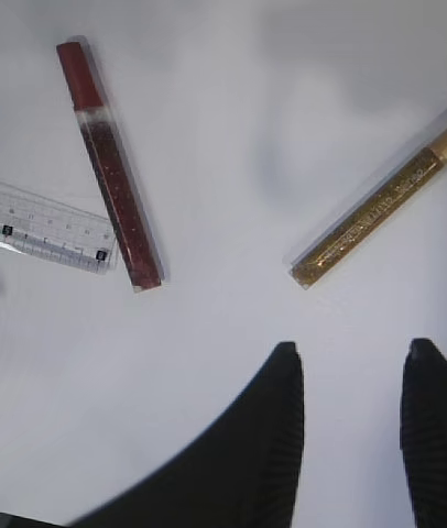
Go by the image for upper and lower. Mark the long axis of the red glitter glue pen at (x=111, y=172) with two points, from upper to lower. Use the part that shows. (x=70, y=42) and (x=148, y=289)
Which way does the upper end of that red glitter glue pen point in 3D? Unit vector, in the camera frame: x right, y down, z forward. (-0.27, -0.95, -0.14)
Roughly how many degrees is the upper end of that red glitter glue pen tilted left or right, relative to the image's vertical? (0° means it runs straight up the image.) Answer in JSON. {"direction": "left", "degrees": 18}
